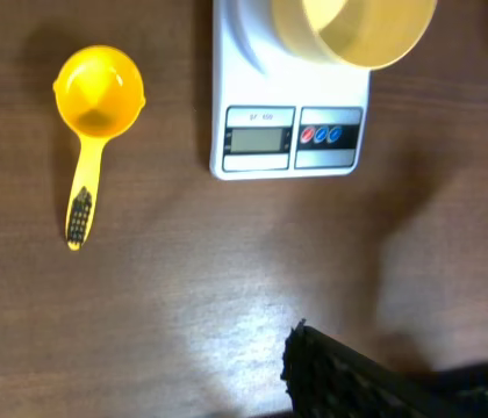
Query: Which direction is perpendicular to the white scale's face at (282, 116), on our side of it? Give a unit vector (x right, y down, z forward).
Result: [0.54, 0.23, -0.81]
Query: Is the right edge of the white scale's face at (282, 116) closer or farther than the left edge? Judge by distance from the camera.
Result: farther
